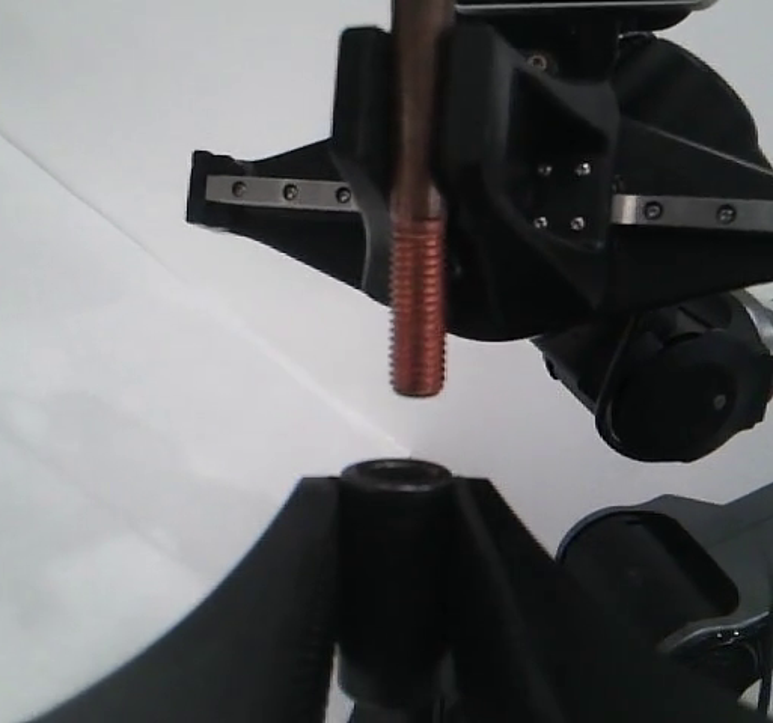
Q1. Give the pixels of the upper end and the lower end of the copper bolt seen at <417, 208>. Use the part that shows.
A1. <416, 0> and <419, 396>

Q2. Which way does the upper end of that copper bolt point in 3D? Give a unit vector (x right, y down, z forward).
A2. [-0.02, -0.97, -0.24]

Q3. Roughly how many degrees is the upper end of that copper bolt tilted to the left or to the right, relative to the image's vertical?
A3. To the left by 1°.

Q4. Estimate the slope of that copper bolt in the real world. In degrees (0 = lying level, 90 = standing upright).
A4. 52°.

